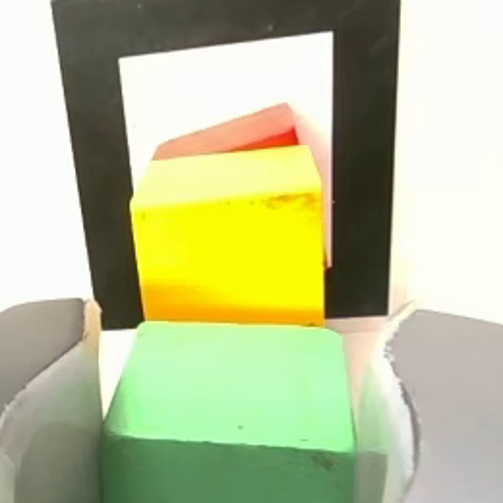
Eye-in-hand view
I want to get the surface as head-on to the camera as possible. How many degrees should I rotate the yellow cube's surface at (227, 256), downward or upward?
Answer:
Turn it up by 18°.
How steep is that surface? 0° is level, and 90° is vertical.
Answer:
3°.
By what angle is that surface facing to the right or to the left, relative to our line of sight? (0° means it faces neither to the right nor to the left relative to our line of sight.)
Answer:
Left by 4°.
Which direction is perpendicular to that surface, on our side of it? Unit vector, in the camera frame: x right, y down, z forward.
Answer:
x=-0.04, y=0.30, z=-0.95
